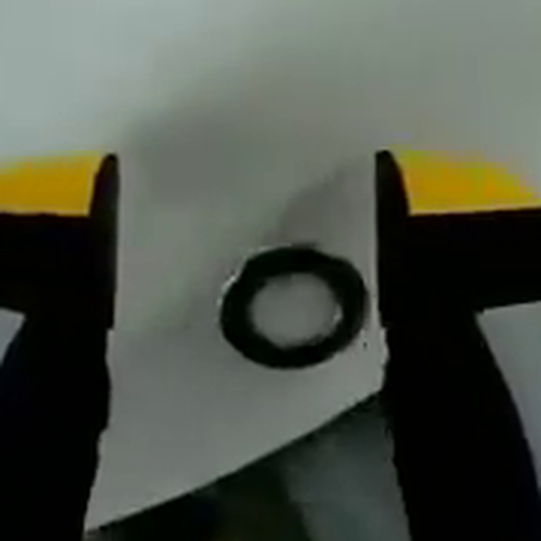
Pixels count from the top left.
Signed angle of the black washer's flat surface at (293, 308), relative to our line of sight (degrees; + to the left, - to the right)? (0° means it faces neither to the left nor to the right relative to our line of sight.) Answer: -5
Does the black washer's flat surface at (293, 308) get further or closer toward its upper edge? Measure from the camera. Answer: Closer
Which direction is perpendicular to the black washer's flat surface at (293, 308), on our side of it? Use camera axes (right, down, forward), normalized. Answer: x=0.05, y=0.40, z=-0.91
